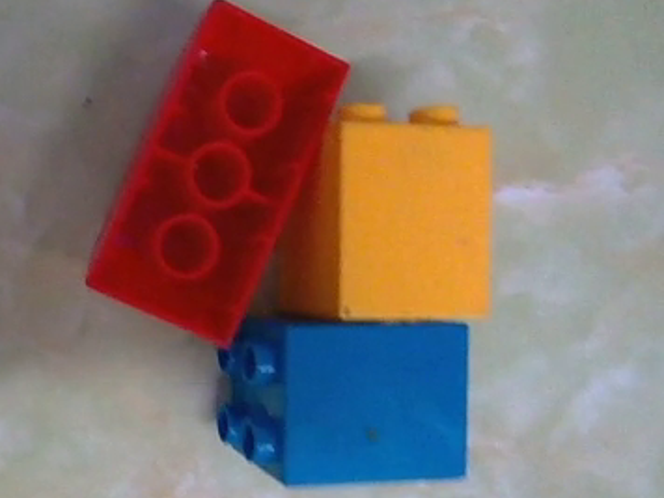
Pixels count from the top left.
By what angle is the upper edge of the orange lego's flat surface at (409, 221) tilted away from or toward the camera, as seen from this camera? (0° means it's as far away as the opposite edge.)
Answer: 5 degrees away from the camera
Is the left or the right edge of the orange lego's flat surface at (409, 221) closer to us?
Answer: The left edge
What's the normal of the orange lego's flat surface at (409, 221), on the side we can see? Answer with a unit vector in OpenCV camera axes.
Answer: [0.44, -0.04, -0.90]
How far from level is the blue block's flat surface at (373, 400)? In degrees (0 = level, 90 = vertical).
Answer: 1 degree
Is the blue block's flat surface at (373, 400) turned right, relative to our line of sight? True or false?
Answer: True
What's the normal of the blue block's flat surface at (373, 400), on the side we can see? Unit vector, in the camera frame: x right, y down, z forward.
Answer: [0.43, -0.03, -0.90]
